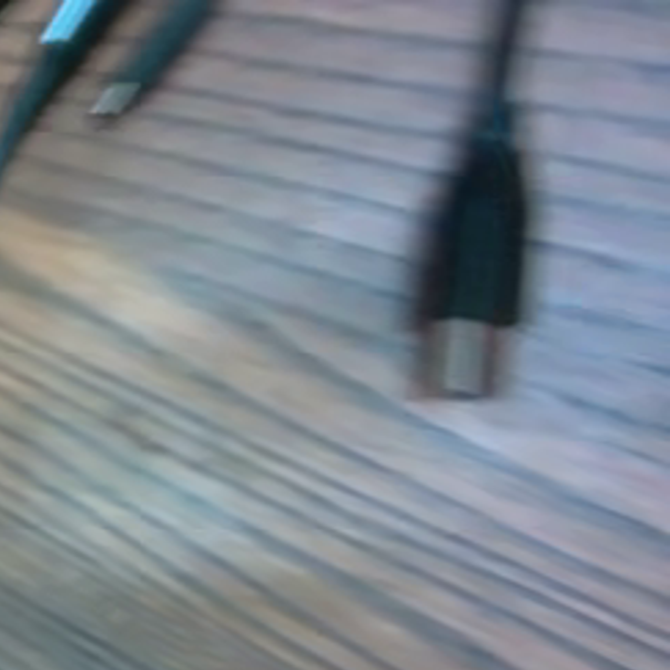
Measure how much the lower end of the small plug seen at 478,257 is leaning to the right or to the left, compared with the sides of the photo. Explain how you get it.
Ends: lower 459,398; upper 498,106
Result: Left by 8°.
